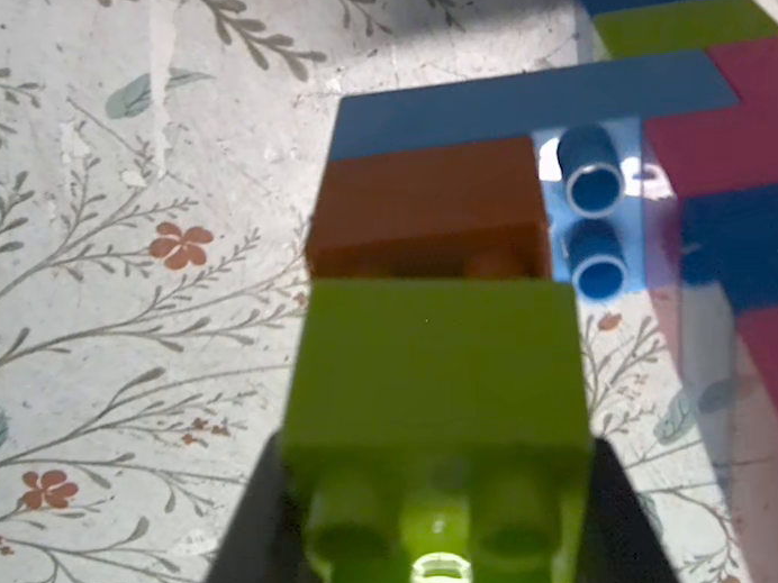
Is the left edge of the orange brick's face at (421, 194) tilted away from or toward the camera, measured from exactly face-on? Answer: Away.
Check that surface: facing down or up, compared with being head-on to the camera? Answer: Up.
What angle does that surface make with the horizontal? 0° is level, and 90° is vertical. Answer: 86 degrees.
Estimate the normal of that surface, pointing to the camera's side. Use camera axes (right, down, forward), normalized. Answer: x=-0.17, y=-0.70, z=-0.69
